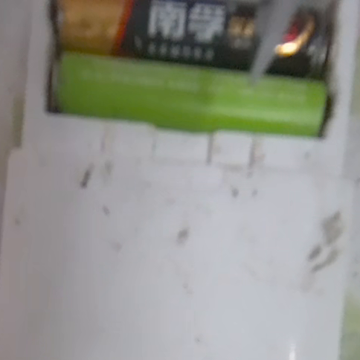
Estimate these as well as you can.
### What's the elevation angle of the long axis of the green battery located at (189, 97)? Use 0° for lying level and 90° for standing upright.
15°

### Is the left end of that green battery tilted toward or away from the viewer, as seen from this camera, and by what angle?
3° toward

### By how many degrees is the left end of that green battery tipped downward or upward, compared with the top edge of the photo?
8° up

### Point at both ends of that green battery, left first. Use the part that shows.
(56, 79) and (324, 116)

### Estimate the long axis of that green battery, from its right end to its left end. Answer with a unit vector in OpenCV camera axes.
(-0.99, -0.13, -0.05)

